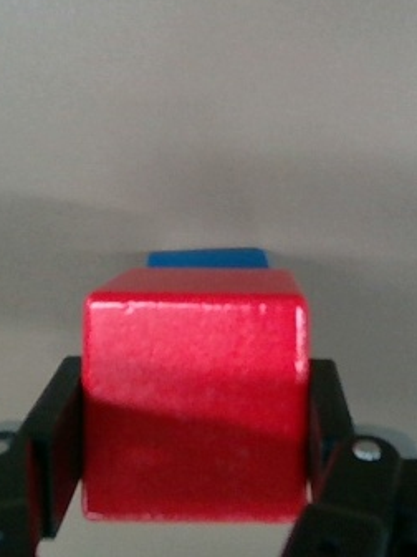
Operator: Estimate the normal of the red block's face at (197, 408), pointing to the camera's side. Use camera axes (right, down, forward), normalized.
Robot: x=-0.09, y=0.14, z=-0.99
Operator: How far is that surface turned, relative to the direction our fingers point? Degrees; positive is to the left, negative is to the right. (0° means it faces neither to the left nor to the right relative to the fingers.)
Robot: 2
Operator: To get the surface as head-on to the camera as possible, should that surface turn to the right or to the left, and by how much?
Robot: Turn it right by 6°
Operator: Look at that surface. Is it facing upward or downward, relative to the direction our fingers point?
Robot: Up
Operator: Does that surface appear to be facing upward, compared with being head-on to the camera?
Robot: No
